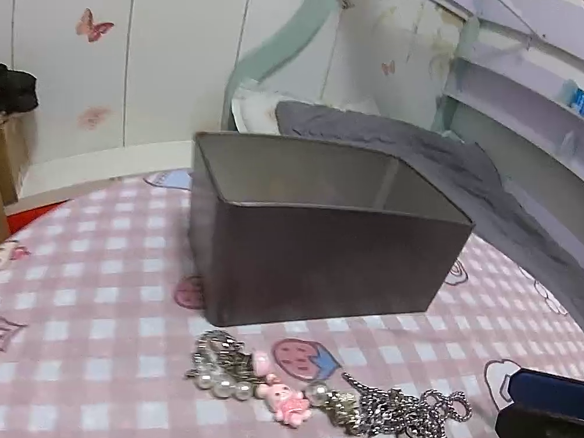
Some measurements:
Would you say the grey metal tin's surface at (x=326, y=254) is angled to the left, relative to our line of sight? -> no
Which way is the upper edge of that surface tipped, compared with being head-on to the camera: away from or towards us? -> towards us
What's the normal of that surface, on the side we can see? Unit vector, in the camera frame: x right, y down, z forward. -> (0.32, 0.52, -0.79)
